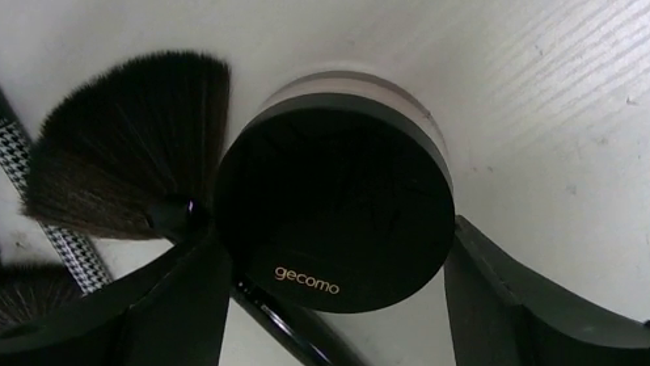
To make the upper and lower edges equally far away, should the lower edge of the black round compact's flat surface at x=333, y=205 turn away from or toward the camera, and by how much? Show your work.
Normal (right, down, forward): x=-0.18, y=0.43, z=-0.88
Result: Turn it 29 deg toward the camera
